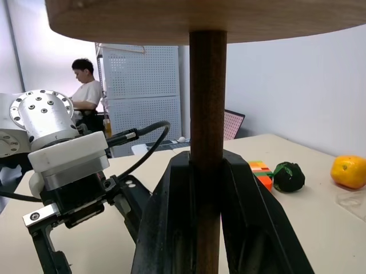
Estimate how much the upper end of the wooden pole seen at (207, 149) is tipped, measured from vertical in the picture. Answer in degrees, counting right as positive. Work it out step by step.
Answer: Ends: upper (207, 31); lower (208, 273)
Result: 0
